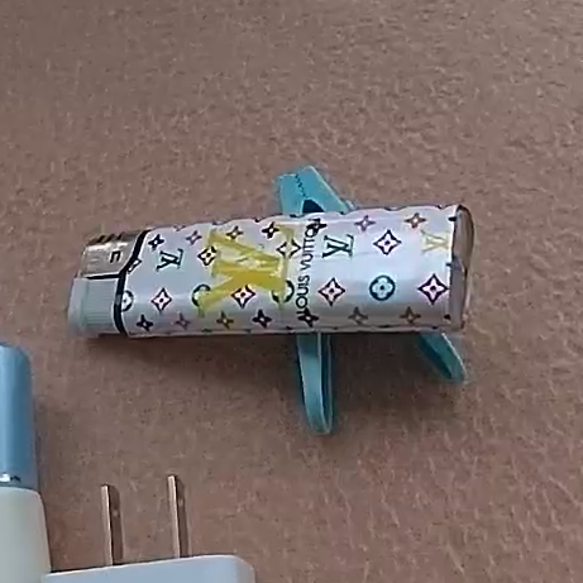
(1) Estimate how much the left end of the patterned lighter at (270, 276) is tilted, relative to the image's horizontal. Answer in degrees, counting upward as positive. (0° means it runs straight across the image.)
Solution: -3
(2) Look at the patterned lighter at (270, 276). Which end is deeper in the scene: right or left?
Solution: the left end
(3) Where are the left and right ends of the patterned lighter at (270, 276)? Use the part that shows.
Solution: (67, 292) and (474, 269)
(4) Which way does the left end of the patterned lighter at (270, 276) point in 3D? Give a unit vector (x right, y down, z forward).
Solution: x=-0.89, y=0.04, z=0.45
